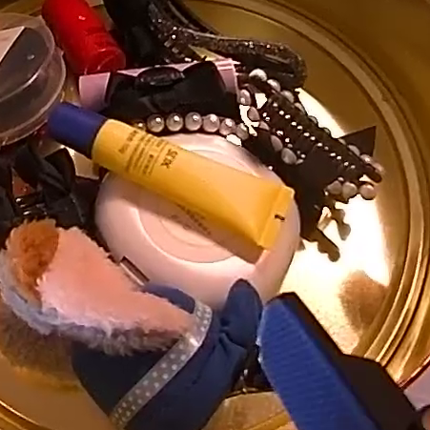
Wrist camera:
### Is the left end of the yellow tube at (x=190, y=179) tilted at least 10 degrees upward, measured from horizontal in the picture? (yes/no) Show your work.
Ends: left (x=95, y=135); right (x=284, y=223)
Result: yes

